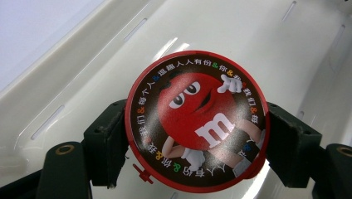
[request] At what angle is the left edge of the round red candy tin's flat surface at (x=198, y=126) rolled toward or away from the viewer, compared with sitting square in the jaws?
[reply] 4 deg toward.
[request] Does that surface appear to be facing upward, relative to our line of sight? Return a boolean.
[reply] True
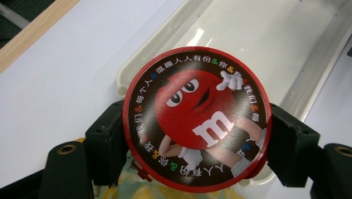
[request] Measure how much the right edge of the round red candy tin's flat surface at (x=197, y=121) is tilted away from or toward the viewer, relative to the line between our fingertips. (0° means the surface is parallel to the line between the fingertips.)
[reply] 0 deg.
